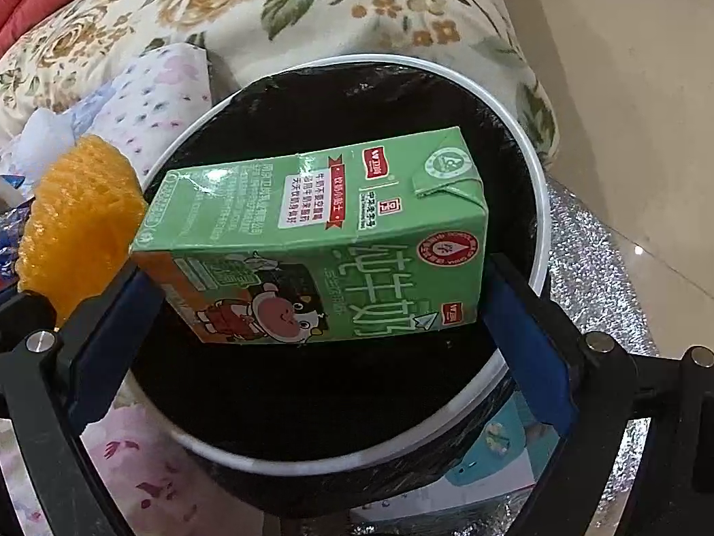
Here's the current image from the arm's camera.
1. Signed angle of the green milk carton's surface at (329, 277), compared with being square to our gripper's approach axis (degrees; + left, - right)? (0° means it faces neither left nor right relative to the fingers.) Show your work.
Normal (right, down, forward): (0.00, 0.78, -0.62)
Fingers: (-0.09, -0.54, 0.84)
Result: 4
